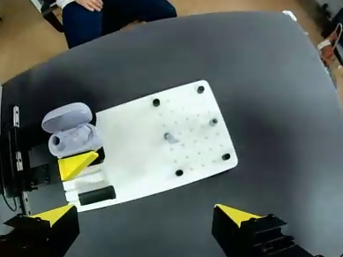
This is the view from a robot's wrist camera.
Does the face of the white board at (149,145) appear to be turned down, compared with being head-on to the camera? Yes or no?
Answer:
No
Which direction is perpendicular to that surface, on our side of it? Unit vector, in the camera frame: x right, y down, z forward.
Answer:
[0.01, -0.26, -0.97]
